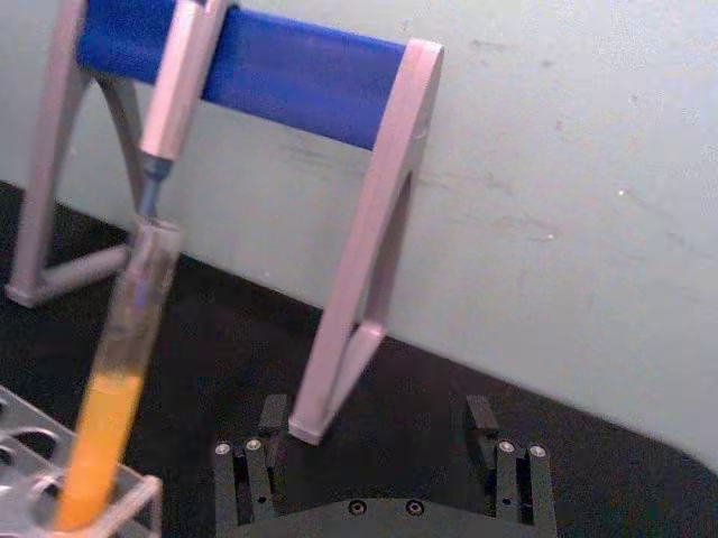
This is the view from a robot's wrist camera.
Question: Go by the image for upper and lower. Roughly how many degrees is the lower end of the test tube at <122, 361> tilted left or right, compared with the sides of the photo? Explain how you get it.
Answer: Ends: lower <75, 530>; upper <161, 220>
Result: 16 degrees left

